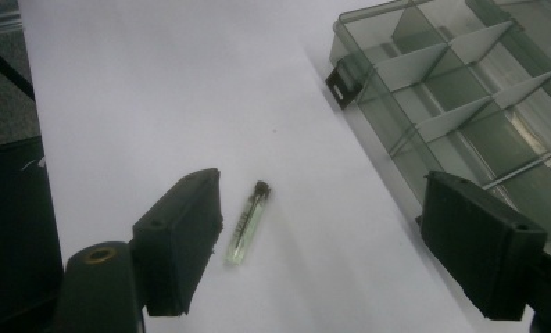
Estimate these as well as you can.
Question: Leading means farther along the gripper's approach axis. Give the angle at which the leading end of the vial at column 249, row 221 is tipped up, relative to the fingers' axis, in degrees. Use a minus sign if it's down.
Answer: 48

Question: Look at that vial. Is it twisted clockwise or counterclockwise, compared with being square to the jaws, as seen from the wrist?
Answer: Clockwise

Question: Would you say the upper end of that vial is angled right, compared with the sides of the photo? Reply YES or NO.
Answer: YES

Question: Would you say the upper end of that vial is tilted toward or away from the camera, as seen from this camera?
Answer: Away from the camera

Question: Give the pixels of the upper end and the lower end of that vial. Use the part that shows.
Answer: column 265, row 182 and column 231, row 263

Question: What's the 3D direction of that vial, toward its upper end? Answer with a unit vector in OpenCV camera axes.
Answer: [0.36, -0.86, 0.36]

